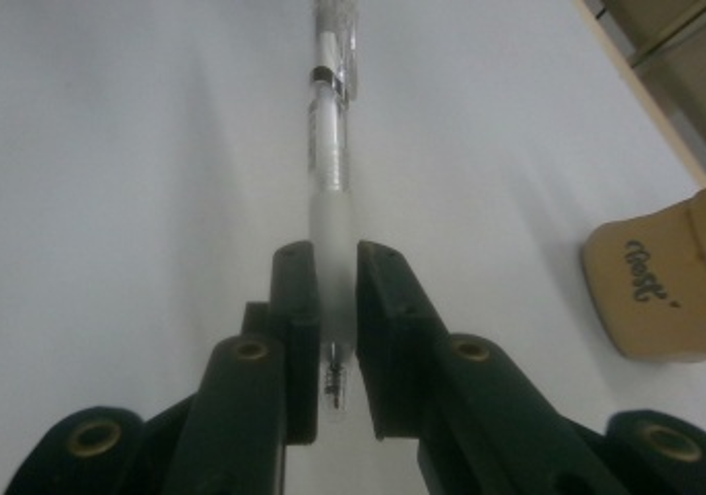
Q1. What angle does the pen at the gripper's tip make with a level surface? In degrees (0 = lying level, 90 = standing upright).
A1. 8 deg.

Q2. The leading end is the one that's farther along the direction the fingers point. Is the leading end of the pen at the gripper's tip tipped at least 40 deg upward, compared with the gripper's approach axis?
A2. Yes.

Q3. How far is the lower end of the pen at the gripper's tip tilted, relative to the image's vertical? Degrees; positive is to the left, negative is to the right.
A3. -2

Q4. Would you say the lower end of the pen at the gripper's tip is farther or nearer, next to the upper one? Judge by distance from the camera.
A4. Nearer.

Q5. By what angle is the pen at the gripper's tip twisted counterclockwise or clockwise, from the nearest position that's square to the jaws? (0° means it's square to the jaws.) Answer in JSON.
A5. {"direction": "none", "degrees": 0}

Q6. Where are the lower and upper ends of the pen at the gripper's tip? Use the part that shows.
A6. (338, 419) and (326, 0)

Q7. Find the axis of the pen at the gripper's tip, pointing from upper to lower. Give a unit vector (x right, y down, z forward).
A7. [0.04, 0.94, -0.33]

